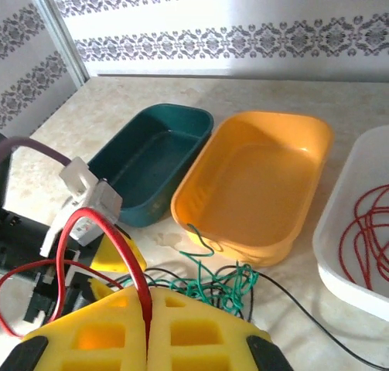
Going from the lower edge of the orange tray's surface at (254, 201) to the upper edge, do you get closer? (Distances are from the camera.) no
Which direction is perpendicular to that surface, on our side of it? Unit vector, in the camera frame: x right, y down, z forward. x=-0.19, y=-0.64, z=-0.74
